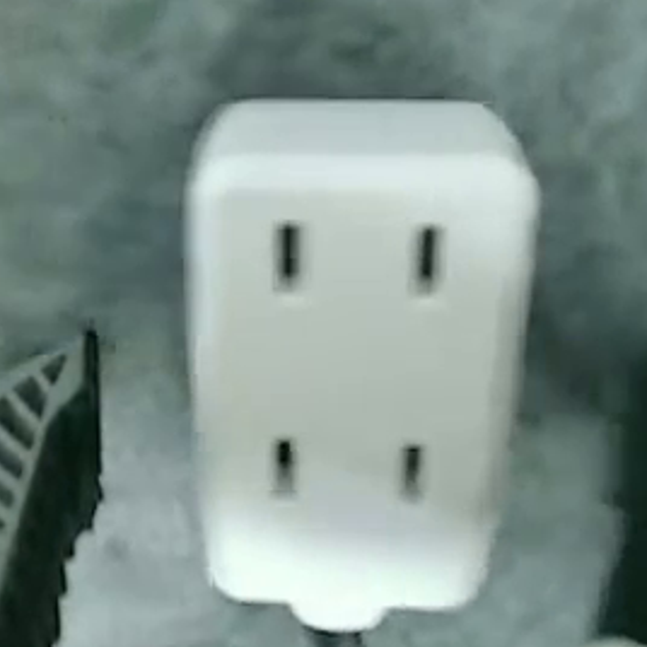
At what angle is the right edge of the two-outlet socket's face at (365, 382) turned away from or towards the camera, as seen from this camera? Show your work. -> Normal (right, down, forward): [0.17, 0.38, -0.91]
Result: Away by 13 deg.
